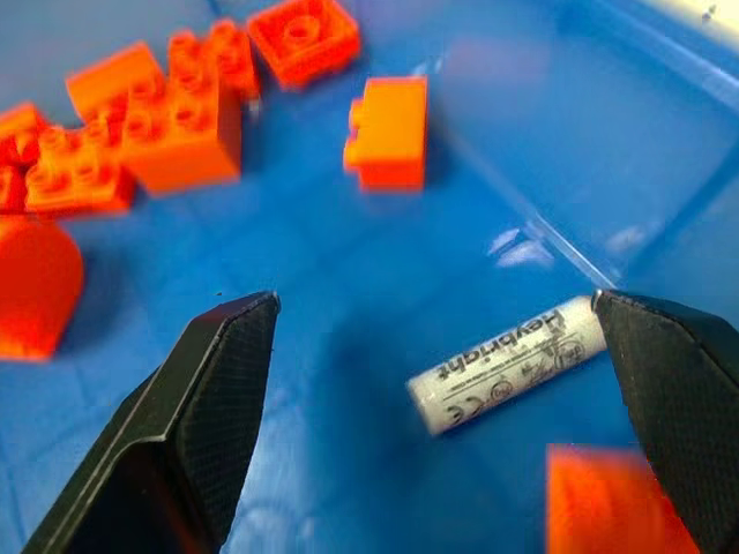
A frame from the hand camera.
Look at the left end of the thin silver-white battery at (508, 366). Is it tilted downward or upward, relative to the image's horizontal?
downward
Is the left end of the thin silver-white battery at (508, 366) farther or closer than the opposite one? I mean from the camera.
closer
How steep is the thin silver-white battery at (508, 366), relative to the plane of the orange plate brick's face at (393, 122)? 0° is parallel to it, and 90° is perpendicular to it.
1°
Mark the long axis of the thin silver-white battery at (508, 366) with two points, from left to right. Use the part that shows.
(419, 410) and (603, 317)
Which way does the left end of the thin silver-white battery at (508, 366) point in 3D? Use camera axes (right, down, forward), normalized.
x=-0.90, y=0.40, z=-0.14
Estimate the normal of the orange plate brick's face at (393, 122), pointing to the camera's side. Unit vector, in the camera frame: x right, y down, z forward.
x=-0.06, y=-0.40, z=-0.91
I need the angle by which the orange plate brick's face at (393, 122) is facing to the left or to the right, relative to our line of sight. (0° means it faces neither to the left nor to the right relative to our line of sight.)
2° to the left
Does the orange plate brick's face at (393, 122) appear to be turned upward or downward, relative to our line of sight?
upward
